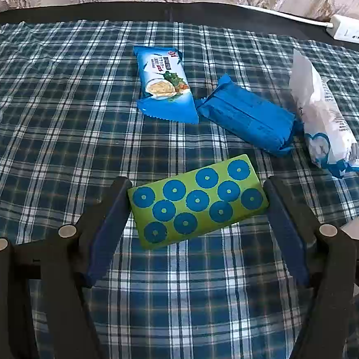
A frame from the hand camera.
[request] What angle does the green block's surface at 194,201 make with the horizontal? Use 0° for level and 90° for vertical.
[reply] 12°
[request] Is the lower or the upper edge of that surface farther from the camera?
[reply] the upper edge
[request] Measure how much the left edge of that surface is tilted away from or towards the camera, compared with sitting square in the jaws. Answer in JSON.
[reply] {"direction": "towards", "degrees": 4}
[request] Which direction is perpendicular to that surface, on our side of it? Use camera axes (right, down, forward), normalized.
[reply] [0.01, -0.30, -0.96]
